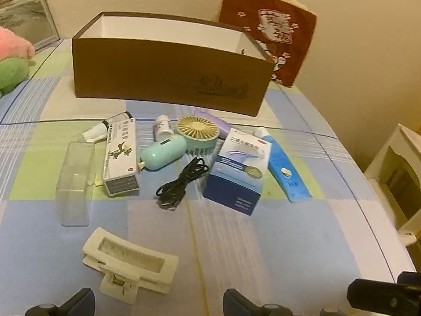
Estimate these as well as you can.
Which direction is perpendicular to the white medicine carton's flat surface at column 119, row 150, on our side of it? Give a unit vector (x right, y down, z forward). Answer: [-0.07, -0.78, -0.62]
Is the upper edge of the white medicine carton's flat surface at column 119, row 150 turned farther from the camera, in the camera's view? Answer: yes
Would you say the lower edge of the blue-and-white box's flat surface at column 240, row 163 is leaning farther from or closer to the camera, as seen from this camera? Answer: closer to the camera
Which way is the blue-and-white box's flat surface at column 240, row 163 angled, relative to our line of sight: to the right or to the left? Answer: to the right
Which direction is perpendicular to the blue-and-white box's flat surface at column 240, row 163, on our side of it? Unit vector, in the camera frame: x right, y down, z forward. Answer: [0.23, -0.77, -0.60]
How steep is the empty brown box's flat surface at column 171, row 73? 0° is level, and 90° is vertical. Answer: 87 degrees
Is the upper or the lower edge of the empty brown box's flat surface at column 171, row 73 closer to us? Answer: the upper edge
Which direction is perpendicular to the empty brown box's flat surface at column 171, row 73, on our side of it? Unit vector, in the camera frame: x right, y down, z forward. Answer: [0.09, 0.68, -0.73]
